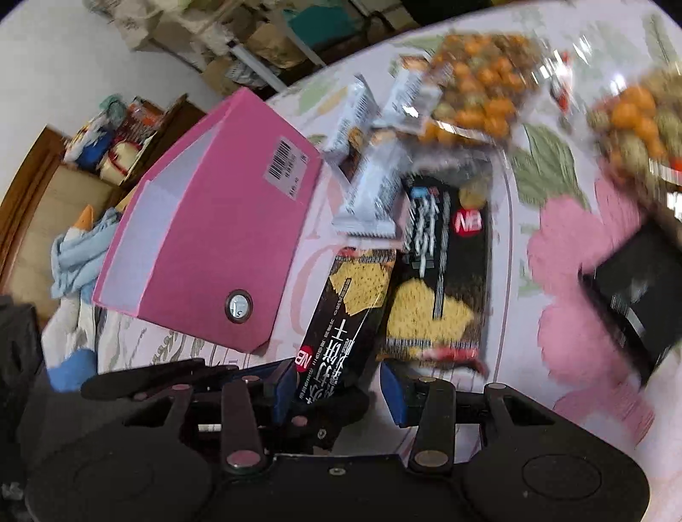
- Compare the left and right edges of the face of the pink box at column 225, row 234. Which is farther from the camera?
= right
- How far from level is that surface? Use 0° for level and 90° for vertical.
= 87°
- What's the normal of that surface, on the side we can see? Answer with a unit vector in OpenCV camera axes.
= x=0.78, y=-0.03, z=-0.63
